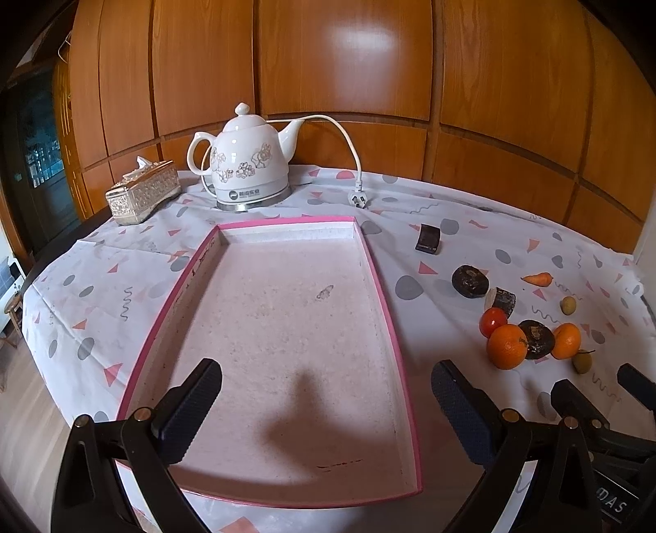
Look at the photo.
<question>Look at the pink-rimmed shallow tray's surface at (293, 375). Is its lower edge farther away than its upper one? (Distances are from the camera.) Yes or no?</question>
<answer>no</answer>
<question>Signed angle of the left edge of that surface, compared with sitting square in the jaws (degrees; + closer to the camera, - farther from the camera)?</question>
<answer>-1</answer>
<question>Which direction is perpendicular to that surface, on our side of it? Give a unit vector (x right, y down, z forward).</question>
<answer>x=-0.01, y=-0.81, z=-0.59</answer>
